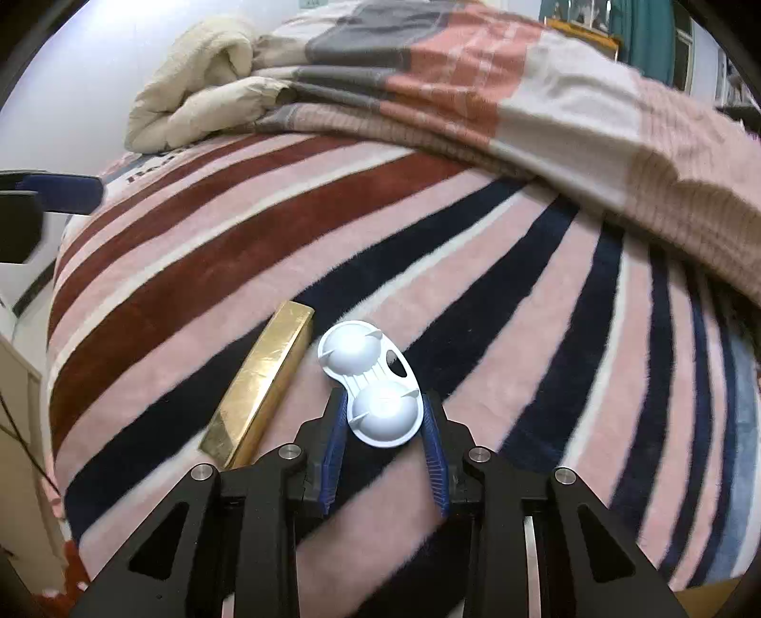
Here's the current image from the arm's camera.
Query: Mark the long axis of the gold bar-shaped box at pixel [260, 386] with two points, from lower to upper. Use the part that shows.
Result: [218, 468] and [307, 305]
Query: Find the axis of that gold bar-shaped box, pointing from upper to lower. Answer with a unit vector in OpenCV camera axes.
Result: [-0.32, 0.73, -0.60]
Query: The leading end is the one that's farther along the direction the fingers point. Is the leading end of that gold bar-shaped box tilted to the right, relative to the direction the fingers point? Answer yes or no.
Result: yes
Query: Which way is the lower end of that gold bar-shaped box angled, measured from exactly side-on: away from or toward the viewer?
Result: toward
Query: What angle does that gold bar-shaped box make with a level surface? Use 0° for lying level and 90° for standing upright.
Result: 1°
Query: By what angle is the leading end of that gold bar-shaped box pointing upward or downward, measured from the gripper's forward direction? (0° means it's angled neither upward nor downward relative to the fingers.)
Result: up by 39°
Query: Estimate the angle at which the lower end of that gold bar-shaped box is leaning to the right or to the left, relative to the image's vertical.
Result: left by 29°
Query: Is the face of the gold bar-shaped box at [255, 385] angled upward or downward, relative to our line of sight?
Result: up
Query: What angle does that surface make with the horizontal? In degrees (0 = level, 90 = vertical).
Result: 4°
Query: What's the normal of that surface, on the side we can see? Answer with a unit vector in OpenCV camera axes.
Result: [0.08, -0.60, -0.80]
